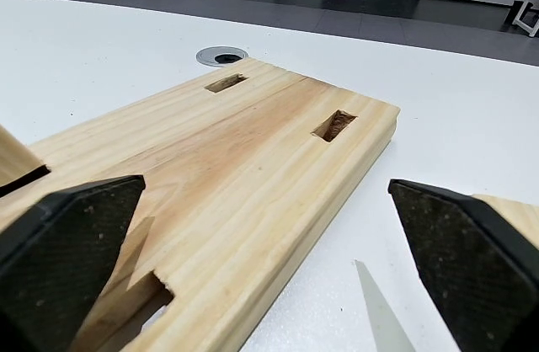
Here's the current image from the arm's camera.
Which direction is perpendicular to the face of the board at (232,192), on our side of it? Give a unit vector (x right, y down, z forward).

x=0.05, y=-0.69, z=-0.72

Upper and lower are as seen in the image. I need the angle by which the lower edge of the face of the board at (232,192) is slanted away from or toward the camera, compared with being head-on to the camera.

toward by 40 degrees

